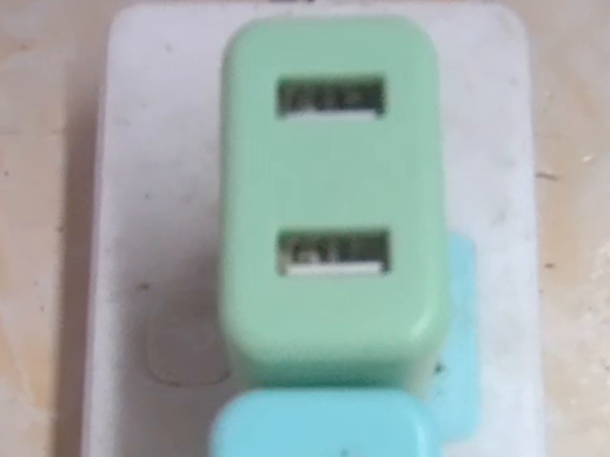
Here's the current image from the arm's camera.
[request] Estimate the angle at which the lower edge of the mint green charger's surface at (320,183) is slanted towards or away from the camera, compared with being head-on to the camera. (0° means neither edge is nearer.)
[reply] 30° towards the camera
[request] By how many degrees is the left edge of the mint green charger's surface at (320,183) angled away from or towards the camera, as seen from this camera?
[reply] 1° away from the camera
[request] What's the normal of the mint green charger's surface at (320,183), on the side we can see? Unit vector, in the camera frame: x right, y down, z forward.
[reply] [-0.04, -0.46, -0.88]
